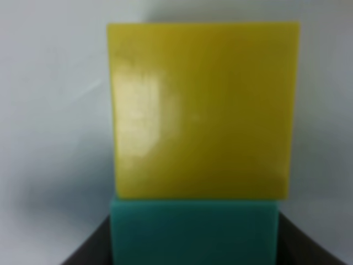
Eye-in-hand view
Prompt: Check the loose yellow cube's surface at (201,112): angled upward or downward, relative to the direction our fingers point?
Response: Up

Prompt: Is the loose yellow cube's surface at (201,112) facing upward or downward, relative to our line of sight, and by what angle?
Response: 9° down

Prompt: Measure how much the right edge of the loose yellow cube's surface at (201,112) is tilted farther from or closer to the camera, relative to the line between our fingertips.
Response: 5° closer

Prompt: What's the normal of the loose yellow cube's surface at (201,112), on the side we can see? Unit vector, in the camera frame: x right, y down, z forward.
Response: (-0.06, 0.21, -0.97)

